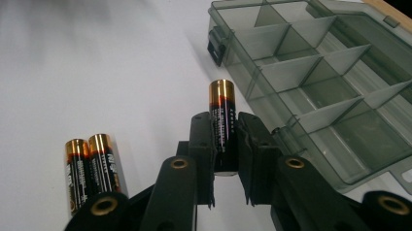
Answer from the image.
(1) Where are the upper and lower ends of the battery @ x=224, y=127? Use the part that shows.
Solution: x=220, y=79 and x=228, y=175
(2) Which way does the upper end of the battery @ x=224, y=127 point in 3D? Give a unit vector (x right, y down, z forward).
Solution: [-0.05, -0.95, 0.31]
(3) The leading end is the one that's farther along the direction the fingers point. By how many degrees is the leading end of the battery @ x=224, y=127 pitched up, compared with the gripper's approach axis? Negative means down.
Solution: 55
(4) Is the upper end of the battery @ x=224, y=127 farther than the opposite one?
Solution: yes
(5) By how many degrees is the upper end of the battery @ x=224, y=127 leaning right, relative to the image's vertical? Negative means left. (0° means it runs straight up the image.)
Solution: -5
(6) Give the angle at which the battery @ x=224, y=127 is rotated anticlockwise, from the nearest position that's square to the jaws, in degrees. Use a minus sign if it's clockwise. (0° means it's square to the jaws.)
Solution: 4
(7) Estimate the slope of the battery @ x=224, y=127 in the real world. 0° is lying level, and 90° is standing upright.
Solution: 15 degrees
